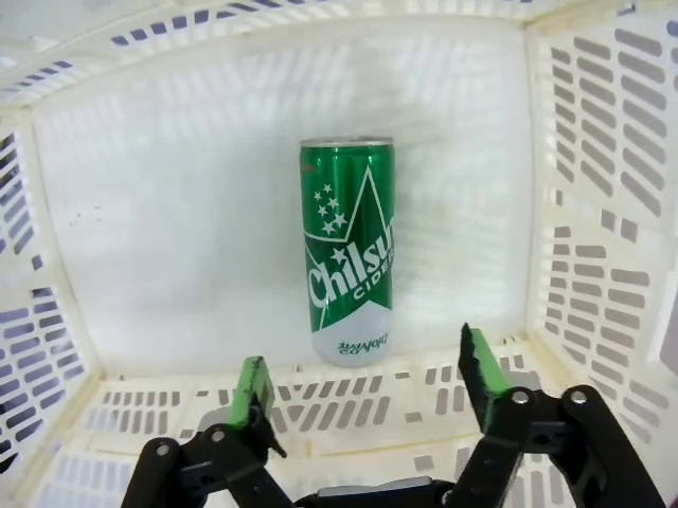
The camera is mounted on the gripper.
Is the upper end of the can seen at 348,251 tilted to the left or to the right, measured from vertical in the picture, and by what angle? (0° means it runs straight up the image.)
2 deg left.
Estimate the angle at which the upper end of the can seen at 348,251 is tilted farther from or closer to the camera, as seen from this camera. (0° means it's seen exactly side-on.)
26 deg closer.
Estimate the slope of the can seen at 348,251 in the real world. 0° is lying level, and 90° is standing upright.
4 deg.
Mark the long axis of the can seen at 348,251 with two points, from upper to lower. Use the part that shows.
344,137 and 350,366
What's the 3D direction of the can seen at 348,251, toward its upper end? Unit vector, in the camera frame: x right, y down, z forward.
(-0.03, -0.92, -0.40)
